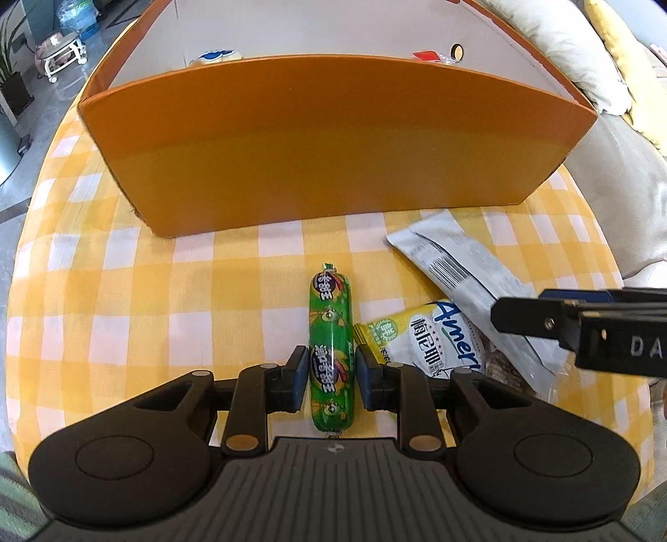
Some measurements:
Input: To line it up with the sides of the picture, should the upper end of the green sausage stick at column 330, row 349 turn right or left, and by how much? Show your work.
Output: Ends: upper column 330, row 264; lower column 331, row 433
Result: turn it 1 degree right
